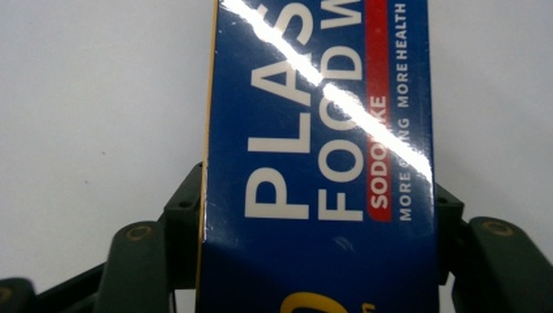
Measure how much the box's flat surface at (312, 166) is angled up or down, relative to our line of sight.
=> 5° up
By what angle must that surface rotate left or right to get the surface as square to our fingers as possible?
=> turn it 3° right
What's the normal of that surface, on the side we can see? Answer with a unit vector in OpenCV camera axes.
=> (-0.05, -0.12, -0.99)
